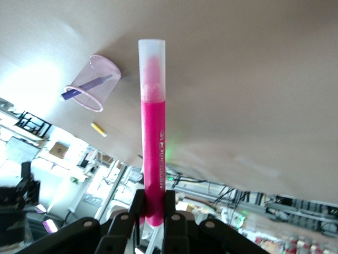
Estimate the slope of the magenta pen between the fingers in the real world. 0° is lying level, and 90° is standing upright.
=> 43 deg
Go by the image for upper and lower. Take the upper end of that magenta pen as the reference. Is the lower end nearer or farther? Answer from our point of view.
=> farther
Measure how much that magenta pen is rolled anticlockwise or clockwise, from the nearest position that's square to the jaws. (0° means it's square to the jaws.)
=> 0 deg
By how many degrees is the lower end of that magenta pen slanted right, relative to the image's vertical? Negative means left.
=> 2
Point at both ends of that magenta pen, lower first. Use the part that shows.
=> (x=157, y=226) and (x=150, y=39)
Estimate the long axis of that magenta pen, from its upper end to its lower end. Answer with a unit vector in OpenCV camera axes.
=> x=0.01, y=0.95, z=0.31
